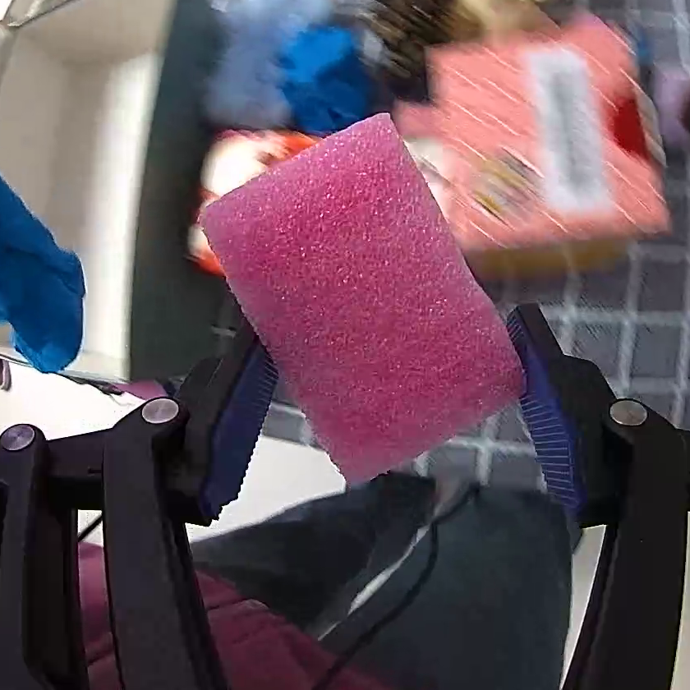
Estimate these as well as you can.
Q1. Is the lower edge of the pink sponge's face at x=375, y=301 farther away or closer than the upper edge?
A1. farther away

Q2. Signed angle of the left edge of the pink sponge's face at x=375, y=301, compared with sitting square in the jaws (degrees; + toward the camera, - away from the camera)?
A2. -2

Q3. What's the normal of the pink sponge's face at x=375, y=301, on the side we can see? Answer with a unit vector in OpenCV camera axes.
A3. x=-0.13, y=0.27, z=-0.95

